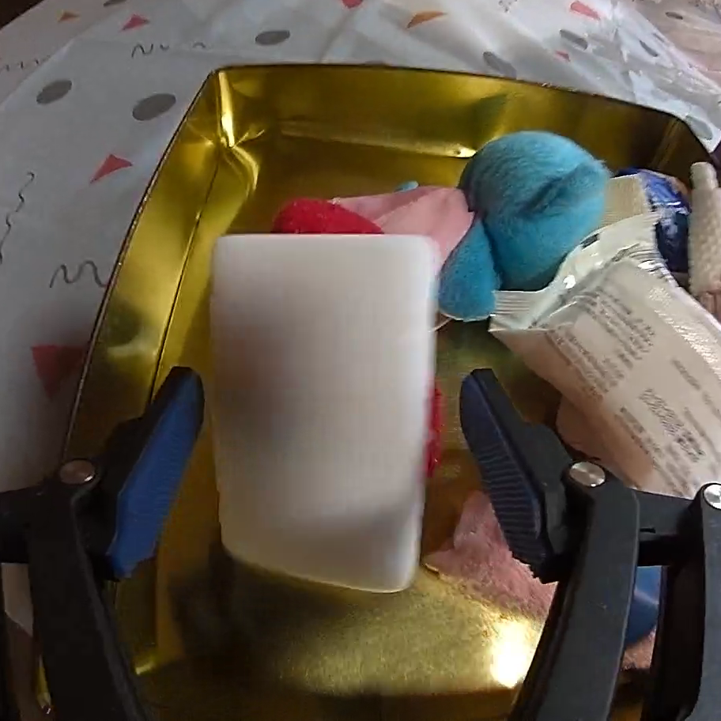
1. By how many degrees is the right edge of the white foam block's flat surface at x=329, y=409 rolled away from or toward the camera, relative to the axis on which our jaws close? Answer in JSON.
{"direction": "toward", "degrees": 14}
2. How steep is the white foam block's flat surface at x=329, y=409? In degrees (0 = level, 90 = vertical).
39°
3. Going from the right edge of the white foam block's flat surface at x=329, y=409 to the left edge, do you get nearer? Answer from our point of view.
no
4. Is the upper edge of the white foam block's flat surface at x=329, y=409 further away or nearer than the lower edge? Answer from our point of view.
nearer
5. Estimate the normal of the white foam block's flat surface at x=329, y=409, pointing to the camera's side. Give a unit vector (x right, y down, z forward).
x=-0.17, y=0.20, z=-0.96
